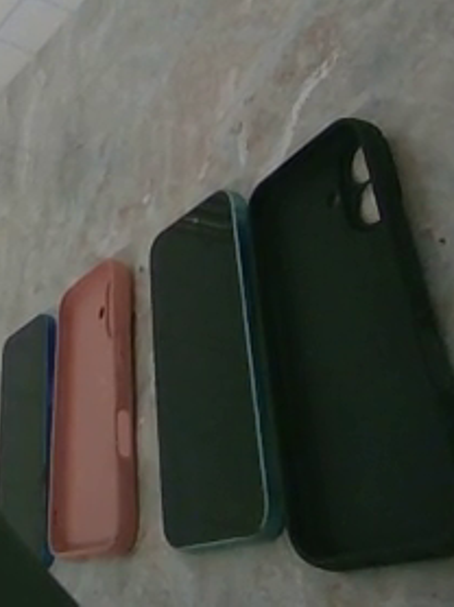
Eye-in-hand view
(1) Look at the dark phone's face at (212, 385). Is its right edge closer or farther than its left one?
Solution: closer
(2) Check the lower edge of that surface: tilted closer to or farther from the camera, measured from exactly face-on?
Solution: closer
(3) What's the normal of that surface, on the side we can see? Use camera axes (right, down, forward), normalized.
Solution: [-0.82, -0.19, -0.54]
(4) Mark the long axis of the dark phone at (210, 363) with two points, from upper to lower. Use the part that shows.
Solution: (197, 193) and (224, 554)
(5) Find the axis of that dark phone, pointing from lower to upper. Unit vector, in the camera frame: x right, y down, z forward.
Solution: [-0.03, -0.92, 0.38]
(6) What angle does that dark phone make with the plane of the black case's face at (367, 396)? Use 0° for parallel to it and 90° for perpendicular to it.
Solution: 1 degree
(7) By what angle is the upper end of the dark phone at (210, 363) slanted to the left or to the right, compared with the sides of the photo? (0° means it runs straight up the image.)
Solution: left by 4 degrees
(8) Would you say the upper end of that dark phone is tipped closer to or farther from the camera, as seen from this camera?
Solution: farther
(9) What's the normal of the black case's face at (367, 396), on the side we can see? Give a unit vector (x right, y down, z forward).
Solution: [-0.83, -0.21, -0.52]
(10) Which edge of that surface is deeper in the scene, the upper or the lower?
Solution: upper
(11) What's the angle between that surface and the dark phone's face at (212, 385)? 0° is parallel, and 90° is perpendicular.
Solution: 2 degrees
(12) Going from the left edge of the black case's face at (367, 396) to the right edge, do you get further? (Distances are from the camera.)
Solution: no
